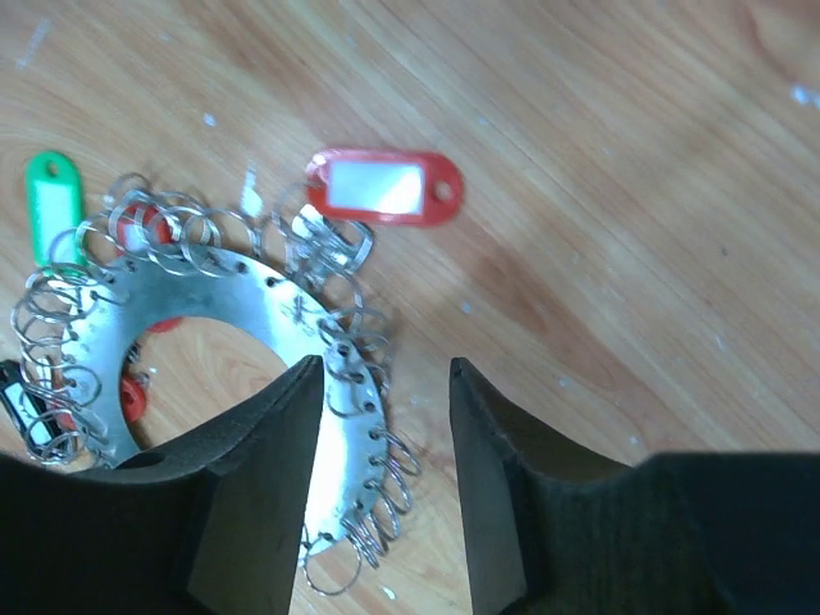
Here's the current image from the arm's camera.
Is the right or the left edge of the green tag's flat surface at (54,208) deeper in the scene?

the left edge

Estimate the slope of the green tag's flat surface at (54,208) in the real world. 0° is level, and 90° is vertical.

6°

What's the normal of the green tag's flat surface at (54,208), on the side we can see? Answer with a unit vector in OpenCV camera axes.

(-0.16, 0.24, -0.96)

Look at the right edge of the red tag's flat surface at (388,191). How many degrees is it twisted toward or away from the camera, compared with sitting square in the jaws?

12° toward the camera

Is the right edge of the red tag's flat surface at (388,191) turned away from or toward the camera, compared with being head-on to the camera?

toward the camera

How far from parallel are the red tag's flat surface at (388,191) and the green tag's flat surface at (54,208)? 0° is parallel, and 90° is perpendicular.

3°

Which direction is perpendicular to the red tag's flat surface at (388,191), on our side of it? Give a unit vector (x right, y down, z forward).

(-0.21, 0.25, -0.95)

